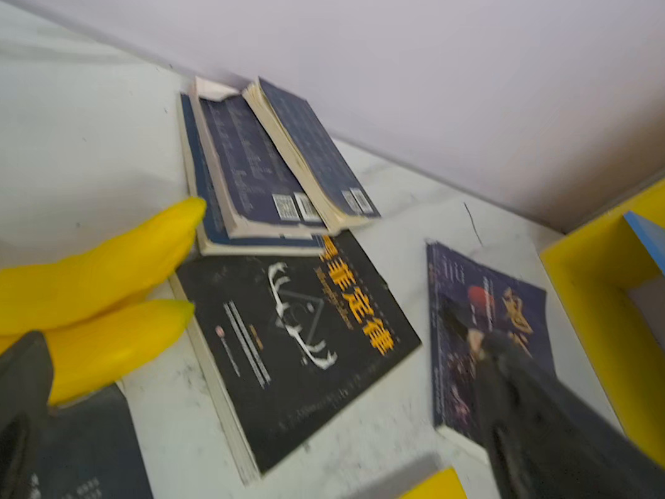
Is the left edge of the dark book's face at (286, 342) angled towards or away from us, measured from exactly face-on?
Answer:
towards
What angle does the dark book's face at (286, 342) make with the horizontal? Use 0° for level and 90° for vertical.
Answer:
5°
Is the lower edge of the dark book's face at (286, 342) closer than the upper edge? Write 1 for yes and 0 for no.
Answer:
1
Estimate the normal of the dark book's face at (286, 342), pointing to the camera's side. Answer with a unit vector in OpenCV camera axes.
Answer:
x=0.54, y=-0.54, z=-0.64
